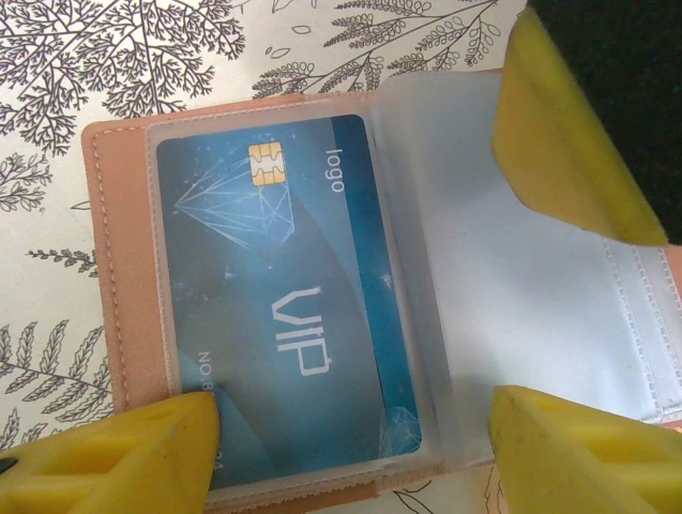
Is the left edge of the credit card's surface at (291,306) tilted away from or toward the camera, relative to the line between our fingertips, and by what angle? 3 degrees toward the camera
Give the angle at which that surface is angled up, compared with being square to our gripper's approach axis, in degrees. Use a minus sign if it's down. 35
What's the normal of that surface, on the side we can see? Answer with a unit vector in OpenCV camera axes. [0.03, -0.17, -0.99]
